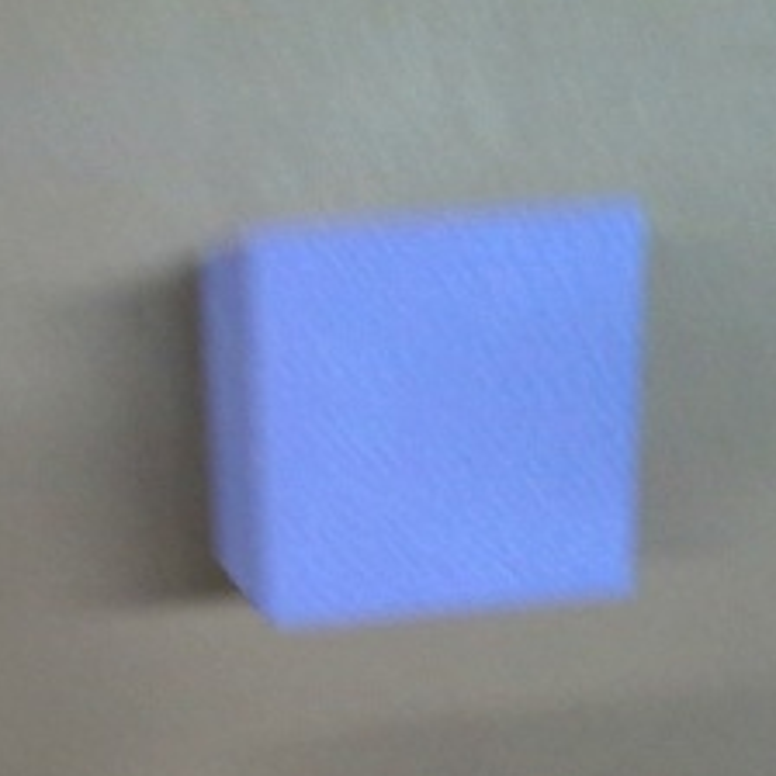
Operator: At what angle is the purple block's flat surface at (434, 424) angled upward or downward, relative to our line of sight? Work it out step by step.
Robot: Normal (right, down, forward): x=0.25, y=0.08, z=-0.96
Result: Down by 7°
